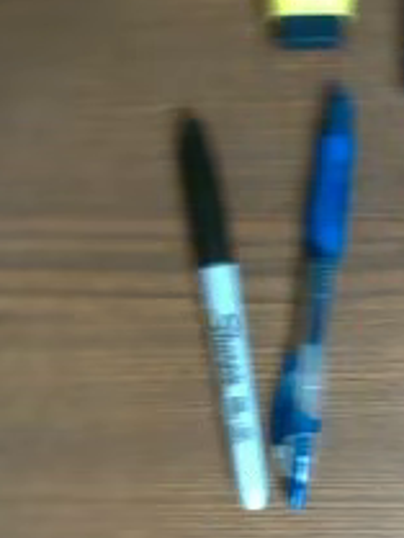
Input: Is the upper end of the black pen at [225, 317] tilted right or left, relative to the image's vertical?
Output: Left.
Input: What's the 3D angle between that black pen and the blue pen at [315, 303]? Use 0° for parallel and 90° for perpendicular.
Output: 18°.
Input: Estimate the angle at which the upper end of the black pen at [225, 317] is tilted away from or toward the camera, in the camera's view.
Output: 2° away.
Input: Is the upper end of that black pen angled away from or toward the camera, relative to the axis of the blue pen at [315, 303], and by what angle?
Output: 4° away.
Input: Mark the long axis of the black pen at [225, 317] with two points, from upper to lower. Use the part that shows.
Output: [191, 115] and [257, 509]
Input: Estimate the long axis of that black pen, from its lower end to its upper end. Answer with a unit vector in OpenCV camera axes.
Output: x=-0.17, y=-0.98, z=0.10
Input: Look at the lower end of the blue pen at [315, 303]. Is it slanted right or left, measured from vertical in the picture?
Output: Left.
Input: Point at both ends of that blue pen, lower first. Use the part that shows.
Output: [285, 507] and [346, 87]
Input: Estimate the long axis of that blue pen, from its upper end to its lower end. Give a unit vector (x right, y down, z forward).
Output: x=-0.13, y=0.99, z=-0.01
